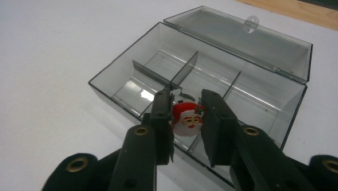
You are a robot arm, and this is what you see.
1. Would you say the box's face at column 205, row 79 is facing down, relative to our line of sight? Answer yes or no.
No
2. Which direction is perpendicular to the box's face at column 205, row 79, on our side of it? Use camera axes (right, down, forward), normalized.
[-0.04, -0.54, -0.84]
